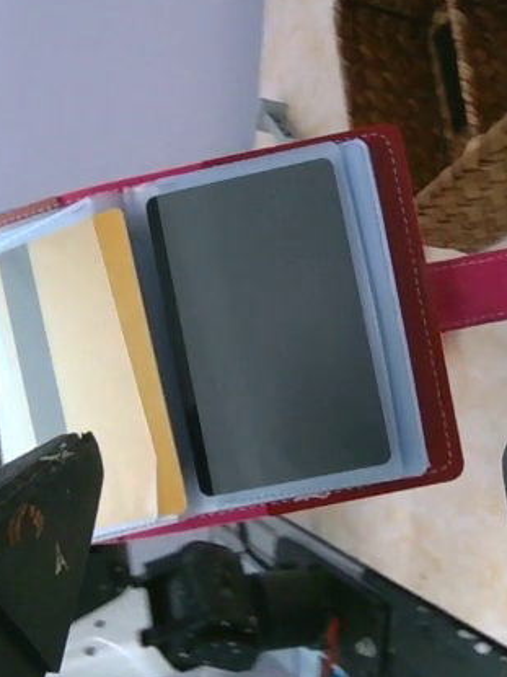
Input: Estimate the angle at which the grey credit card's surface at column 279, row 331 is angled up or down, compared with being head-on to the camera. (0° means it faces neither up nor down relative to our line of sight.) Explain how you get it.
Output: Normal (right, down, forward): x=-0.12, y=-0.05, z=-0.99
Result: 3° up
